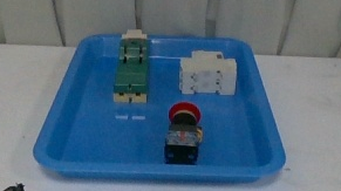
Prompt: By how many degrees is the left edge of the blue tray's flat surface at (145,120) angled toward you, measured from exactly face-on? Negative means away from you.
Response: 0

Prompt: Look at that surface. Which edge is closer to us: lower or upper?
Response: lower

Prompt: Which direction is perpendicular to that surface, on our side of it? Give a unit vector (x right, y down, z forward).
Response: x=0.03, y=-0.84, z=-0.54

